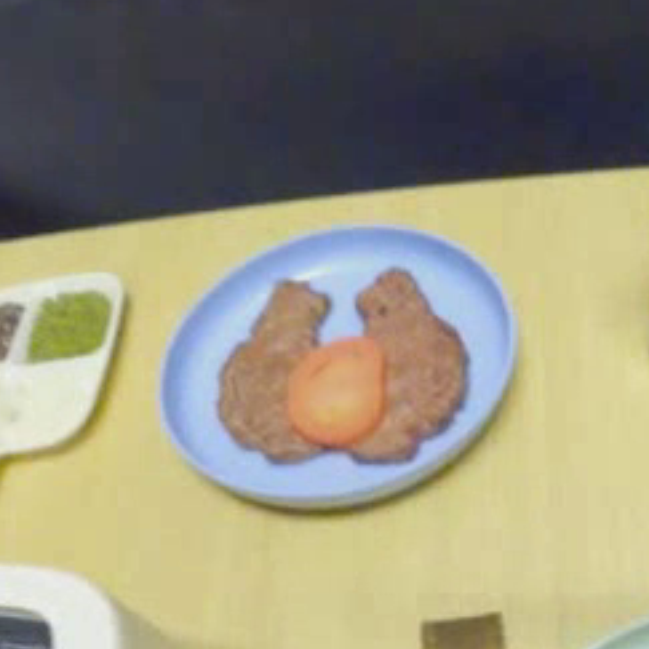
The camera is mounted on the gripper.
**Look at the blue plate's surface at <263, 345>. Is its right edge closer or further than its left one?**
Closer.

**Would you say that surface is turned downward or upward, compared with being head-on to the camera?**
Up.

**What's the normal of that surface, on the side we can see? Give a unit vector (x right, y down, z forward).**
x=-0.24, y=-0.66, z=-0.71

